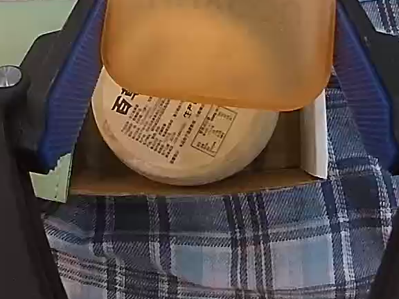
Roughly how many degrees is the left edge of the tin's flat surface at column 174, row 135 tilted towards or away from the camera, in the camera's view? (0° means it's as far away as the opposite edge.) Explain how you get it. Normal (right, down, forward): (-0.16, 0.04, -0.99)
Result: 13° away
